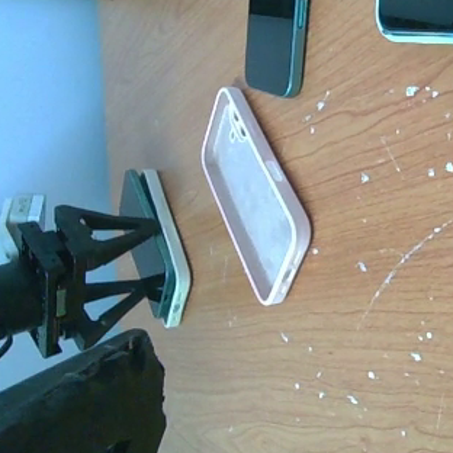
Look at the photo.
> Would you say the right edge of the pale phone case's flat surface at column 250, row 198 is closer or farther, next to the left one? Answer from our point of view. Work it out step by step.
Normal (right, down, forward): [-0.93, 0.06, -0.37]
Result: closer
